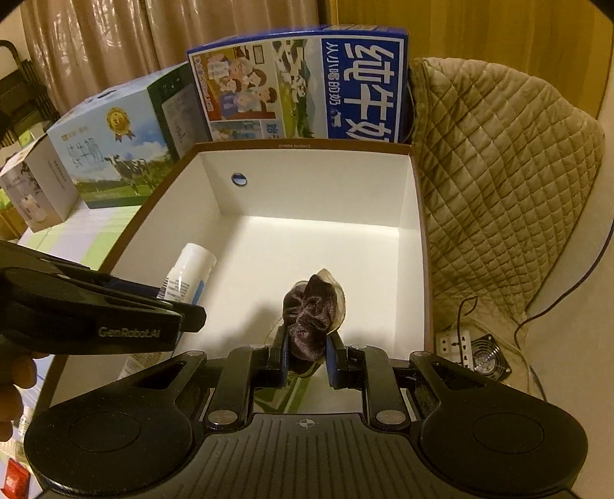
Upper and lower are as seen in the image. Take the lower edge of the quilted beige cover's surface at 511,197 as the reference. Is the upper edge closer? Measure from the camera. Yes
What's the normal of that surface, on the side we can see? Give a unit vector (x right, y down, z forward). [-0.11, 0.65, -0.75]
